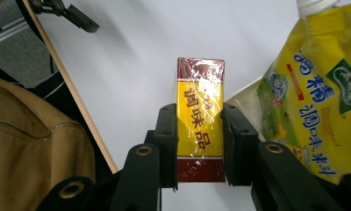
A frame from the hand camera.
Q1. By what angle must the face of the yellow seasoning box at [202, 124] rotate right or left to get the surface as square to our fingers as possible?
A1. Turn it left by 1 deg

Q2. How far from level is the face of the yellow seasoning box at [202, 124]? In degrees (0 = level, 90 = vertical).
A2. 10 deg

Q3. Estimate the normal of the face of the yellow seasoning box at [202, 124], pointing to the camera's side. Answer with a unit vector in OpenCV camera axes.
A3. [0.00, -0.10, -1.00]

